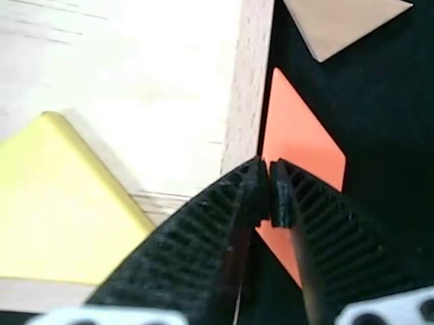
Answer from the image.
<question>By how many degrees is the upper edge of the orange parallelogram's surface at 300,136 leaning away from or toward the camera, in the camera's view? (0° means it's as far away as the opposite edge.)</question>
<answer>Toward the camera by 2°.</answer>
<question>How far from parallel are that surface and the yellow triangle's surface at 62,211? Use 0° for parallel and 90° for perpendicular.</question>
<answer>1°.</answer>
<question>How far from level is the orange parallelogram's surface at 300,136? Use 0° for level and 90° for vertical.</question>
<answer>1°.</answer>
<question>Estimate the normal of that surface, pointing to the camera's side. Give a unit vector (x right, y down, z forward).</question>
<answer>x=-0.17, y=0.08, z=-0.98</answer>
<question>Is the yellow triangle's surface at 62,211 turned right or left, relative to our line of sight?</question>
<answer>Left.</answer>
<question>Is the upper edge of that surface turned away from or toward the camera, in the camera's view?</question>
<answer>Toward the camera.</answer>
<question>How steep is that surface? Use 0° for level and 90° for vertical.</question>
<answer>1°.</answer>
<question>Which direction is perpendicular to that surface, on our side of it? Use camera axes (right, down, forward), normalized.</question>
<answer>x=-0.16, y=0.07, z=-0.98</answer>
